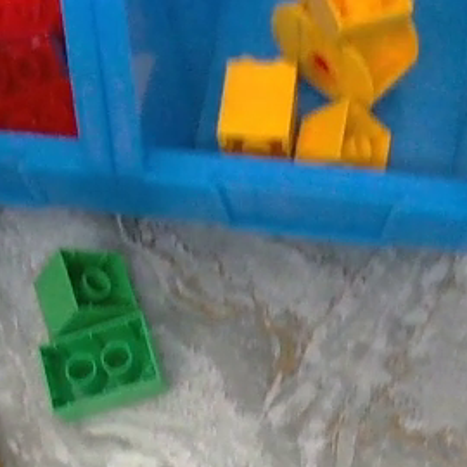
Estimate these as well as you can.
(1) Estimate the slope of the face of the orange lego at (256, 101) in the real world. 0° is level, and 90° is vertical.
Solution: 1°
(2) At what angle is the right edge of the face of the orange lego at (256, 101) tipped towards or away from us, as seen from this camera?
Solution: Towards by 6°
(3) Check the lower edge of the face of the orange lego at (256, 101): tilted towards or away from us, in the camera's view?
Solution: Towards
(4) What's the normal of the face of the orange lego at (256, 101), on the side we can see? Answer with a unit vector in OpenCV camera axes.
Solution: (-0.12, -0.47, -0.87)
